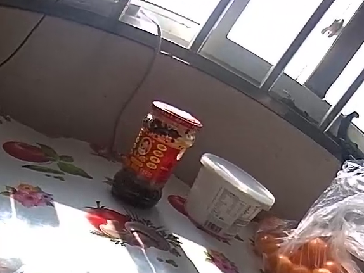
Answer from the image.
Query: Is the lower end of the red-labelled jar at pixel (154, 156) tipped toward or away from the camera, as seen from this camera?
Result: away
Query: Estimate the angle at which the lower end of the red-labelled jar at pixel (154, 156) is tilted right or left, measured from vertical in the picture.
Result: left by 29°
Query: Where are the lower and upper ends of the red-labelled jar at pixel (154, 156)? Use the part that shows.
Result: (128, 203) and (181, 109)
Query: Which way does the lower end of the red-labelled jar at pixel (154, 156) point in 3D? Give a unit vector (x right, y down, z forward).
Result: x=-0.48, y=0.86, z=0.18
